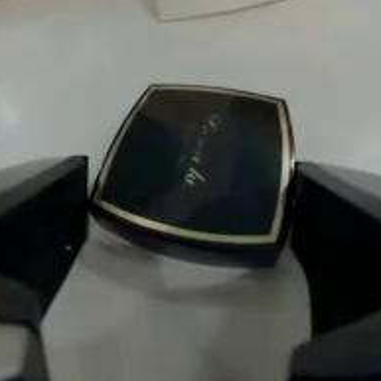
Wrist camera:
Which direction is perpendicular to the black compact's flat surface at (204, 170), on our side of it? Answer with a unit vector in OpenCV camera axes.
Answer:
(-0.07, -0.45, -0.89)
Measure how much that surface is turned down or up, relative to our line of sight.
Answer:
30° up
